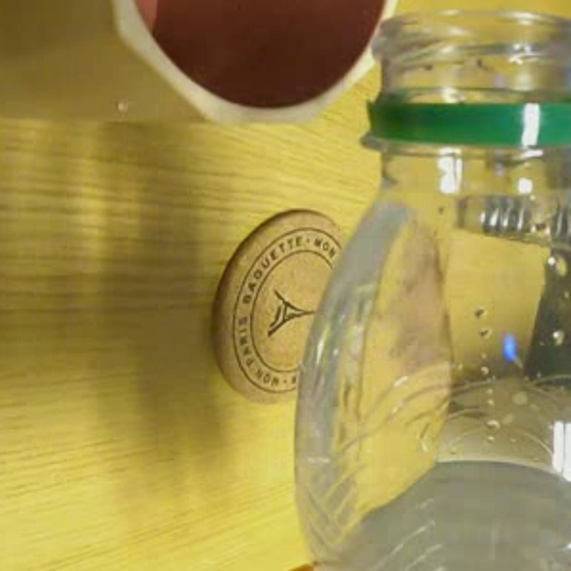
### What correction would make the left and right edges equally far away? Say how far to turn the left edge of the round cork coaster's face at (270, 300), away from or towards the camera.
Turn it 44° away from the camera.

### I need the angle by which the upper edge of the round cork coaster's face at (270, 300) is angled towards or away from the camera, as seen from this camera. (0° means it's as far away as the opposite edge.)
6° towards.

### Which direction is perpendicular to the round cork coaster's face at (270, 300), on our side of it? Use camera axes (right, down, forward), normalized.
x=0.72, y=0.05, z=-0.70

